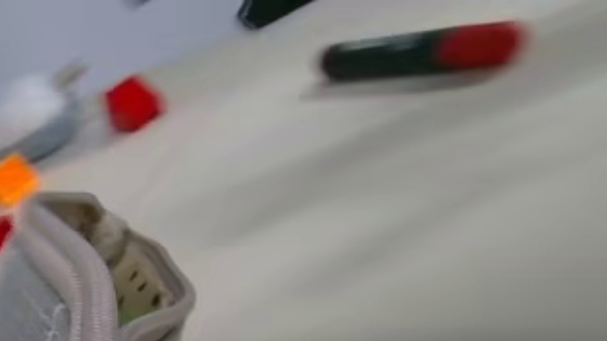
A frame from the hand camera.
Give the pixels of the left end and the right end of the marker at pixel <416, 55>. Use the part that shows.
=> <320, 66> and <523, 41>
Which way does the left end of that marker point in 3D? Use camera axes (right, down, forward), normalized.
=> (-0.61, -0.08, 0.79)
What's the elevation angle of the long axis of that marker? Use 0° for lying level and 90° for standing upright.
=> 0°
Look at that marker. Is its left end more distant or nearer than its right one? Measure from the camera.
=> More distant
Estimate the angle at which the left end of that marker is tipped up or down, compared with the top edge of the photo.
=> 7° down
